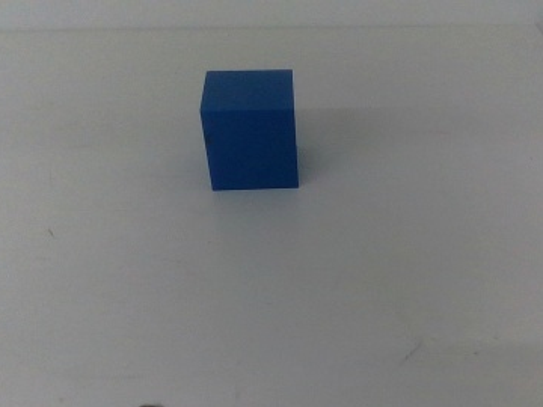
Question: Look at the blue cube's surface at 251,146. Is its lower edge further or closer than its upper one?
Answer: further

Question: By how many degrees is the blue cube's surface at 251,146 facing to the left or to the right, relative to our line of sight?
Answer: 2° to the left

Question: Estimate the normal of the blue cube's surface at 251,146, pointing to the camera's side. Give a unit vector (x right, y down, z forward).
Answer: [0.00, 0.56, -0.83]

